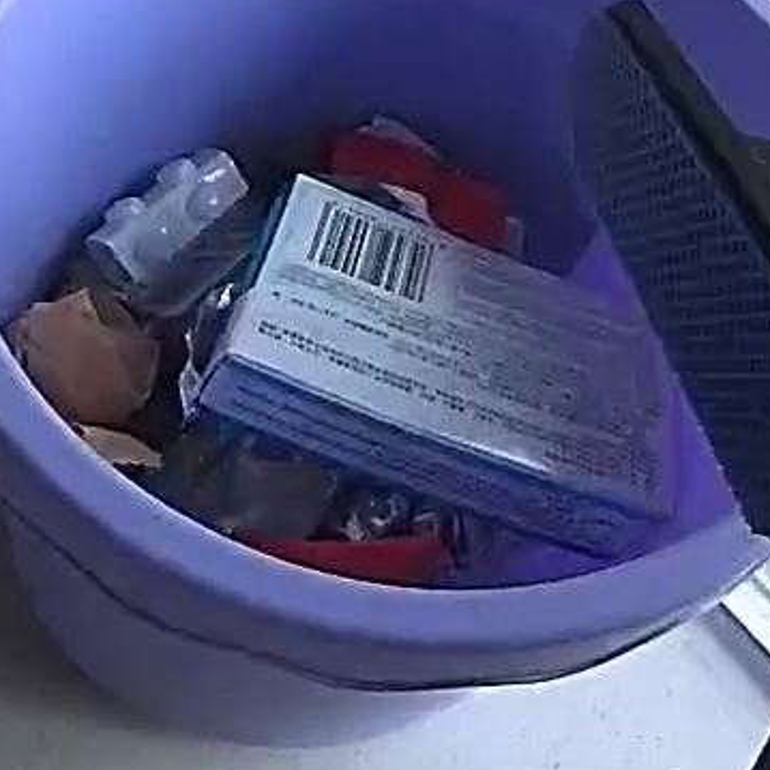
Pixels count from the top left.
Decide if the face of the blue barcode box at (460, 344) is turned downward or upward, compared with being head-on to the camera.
Up
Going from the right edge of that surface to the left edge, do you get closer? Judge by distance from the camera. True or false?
True
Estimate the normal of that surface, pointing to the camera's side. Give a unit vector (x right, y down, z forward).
[0.37, -0.58, -0.73]
